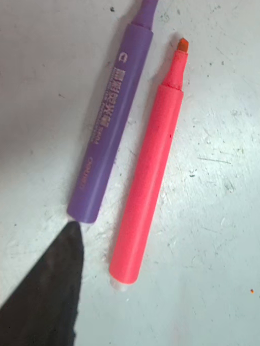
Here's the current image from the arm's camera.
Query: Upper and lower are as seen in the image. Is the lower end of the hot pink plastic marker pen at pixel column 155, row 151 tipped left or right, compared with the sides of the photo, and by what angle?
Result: 14° left
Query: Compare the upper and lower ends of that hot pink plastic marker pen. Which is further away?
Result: Lower
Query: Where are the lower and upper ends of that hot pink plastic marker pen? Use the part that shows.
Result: column 120, row 285 and column 184, row 39
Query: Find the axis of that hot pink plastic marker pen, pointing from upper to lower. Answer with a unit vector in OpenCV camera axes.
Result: x=-0.26, y=0.94, z=0.23
